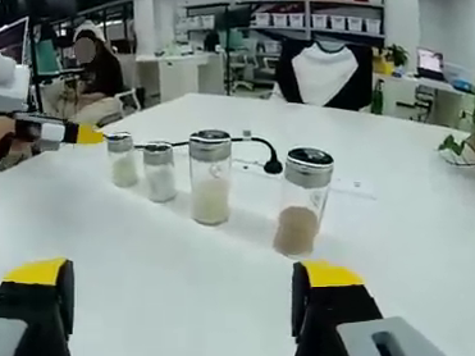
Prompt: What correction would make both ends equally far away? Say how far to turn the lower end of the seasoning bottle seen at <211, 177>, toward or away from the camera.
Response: Turn it toward the camera by 28 degrees.

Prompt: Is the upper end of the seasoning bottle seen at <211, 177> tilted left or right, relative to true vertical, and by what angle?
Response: Right by 1 degree.

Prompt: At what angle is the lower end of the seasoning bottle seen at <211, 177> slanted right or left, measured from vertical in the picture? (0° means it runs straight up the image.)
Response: Left by 1 degree.

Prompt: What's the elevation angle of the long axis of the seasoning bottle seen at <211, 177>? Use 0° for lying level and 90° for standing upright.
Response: 87 degrees.

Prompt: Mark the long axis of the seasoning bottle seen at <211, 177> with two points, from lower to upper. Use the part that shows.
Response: <210, 224> and <211, 129>

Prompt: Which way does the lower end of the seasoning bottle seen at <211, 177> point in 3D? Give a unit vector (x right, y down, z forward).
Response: x=-0.05, y=0.89, z=0.45

